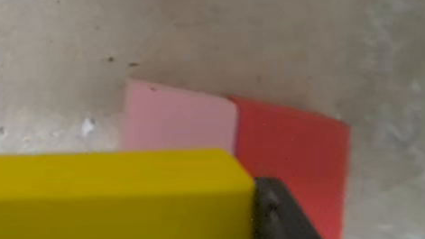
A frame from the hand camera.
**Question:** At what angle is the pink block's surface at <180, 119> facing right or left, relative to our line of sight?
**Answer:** 10° right

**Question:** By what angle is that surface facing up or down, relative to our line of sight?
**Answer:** 8° down

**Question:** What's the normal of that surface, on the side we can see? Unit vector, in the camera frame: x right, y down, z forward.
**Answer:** [0.22, 0.13, -0.97]

